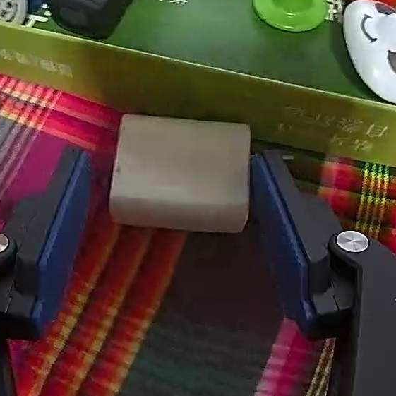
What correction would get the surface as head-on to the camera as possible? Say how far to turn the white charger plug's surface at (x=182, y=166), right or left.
0°
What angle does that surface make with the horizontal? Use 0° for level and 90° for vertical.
7°
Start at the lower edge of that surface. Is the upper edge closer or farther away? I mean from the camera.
Farther away
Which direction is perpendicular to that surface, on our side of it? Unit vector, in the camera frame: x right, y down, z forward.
[0.03, -0.23, -0.97]
